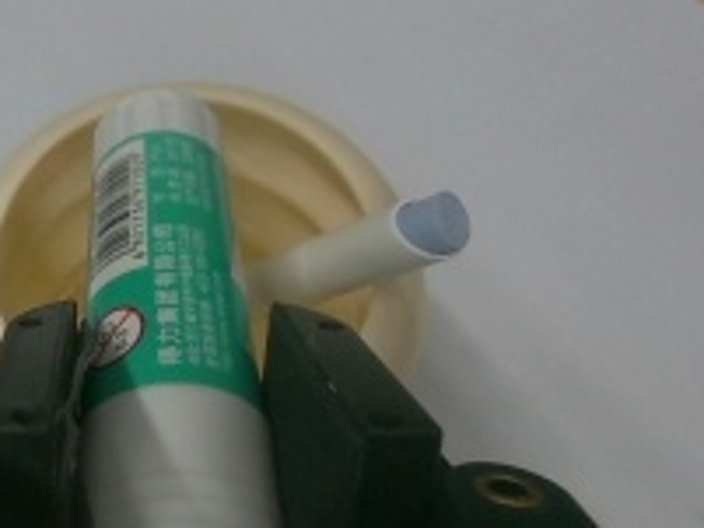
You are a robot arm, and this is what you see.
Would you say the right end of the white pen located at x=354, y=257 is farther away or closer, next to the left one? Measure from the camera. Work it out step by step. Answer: Ends: right x=469, y=217; left x=249, y=293
Axis, left to right (right, down, forward): (0.81, -0.28, -0.52)
Result: Closer.
